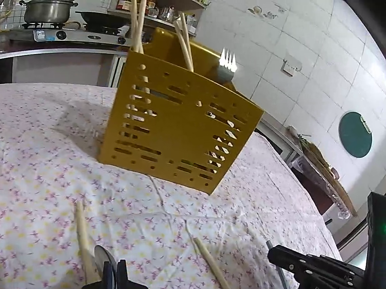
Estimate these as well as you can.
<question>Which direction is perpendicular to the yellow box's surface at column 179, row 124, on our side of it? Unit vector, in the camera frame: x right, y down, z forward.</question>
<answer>[0.21, 0.50, -0.84]</answer>
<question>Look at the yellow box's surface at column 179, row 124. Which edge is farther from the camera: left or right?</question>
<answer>The right edge.</answer>
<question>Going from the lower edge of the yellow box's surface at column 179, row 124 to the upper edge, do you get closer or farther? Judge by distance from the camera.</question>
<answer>Closer.</answer>
